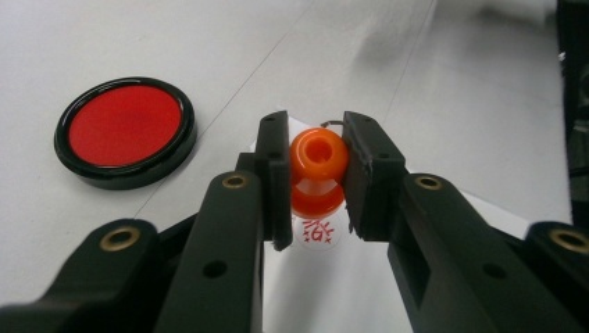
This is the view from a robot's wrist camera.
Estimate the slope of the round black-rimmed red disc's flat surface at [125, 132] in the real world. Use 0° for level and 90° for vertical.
0°
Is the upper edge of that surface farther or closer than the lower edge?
farther
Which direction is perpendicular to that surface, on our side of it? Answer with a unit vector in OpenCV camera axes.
(0.07, -0.54, -0.84)
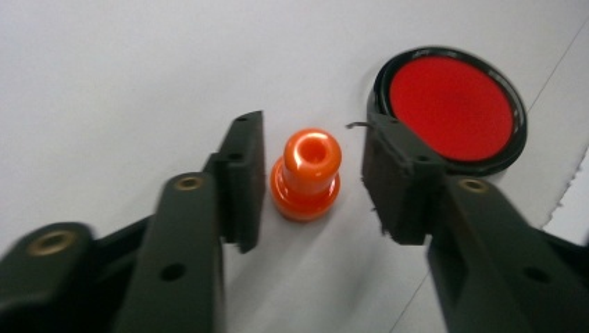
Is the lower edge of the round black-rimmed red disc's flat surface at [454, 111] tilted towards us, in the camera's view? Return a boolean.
true
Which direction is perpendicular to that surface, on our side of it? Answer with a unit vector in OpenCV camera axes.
(0.07, -0.41, -0.91)
